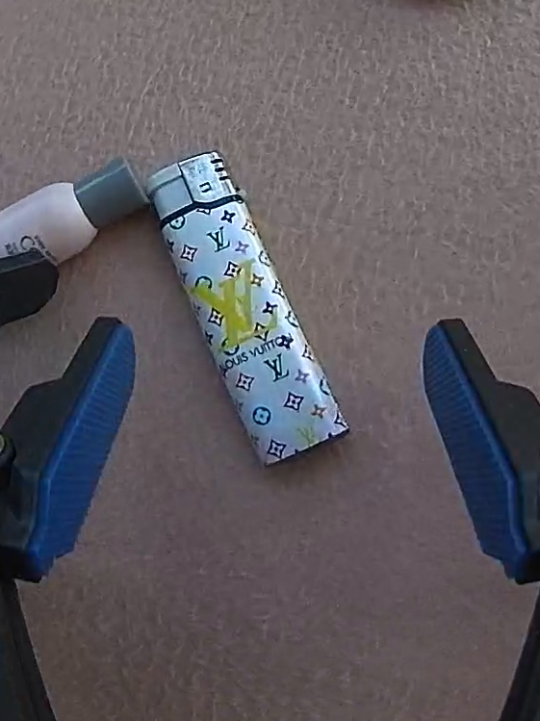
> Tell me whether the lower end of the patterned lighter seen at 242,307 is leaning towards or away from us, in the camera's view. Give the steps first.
Ends: lower 302,454; upper 185,158
Axis, upper to lower (right, down, forward): x=0.37, y=0.92, z=-0.09
Result: towards us
